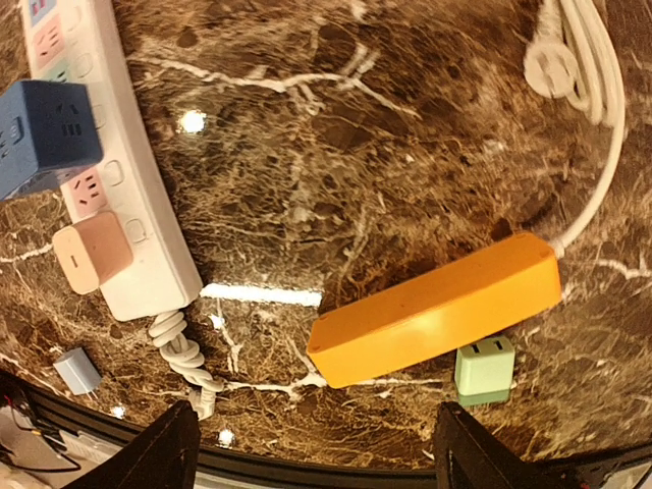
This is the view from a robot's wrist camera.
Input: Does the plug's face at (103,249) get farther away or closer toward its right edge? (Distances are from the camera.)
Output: farther away
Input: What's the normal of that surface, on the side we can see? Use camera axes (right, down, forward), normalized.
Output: x=0.94, y=-0.30, z=-0.13
